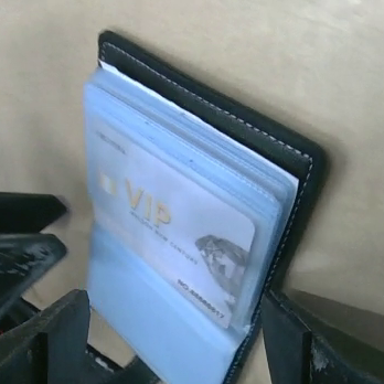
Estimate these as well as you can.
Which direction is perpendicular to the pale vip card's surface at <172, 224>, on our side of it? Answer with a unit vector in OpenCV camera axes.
[-0.70, 0.34, -0.63]
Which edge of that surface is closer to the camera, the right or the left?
right
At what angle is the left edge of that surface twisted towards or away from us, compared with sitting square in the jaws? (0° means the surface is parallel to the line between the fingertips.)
46° away
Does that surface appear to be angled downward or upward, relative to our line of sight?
down
